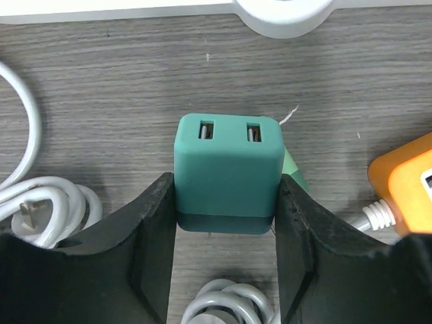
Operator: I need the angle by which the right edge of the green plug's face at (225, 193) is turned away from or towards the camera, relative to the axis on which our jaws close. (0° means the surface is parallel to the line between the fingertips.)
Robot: 1 degree towards the camera
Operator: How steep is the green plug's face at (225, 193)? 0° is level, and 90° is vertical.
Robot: 30 degrees
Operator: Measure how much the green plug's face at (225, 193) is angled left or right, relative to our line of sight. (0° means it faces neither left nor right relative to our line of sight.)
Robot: 1 degree left
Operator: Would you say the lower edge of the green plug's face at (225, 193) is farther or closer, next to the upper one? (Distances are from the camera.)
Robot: farther
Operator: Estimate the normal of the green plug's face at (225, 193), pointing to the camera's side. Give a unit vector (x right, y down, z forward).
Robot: (-0.04, 0.57, -0.82)
